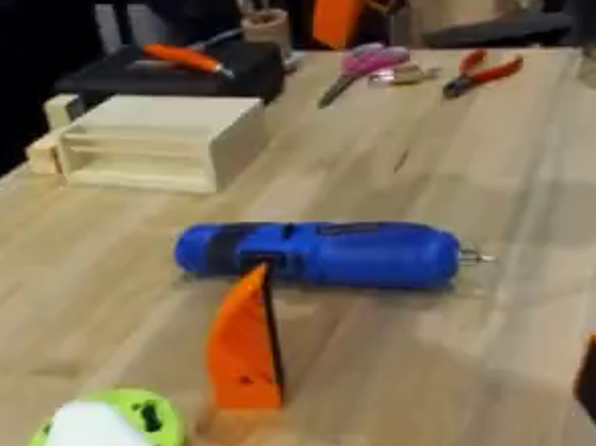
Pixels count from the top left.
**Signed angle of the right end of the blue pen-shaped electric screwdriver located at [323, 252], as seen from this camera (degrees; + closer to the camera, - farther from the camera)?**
19

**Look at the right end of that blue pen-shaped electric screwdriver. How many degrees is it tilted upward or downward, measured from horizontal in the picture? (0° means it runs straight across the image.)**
downward by 4 degrees

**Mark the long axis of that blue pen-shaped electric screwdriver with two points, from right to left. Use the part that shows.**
[479, 262] and [175, 243]

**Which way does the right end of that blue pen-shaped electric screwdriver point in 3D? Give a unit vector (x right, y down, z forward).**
[0.93, 0.05, -0.35]

